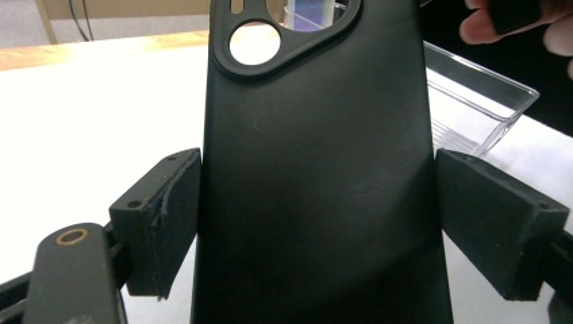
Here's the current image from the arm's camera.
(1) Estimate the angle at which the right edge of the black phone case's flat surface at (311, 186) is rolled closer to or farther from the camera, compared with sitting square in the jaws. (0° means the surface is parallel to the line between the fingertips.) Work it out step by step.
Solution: Normal (right, down, forward): (-0.05, -0.21, -0.98)
Line between the fingertips: (1.00, 0.00, 0.00)
Result: closer by 3 deg
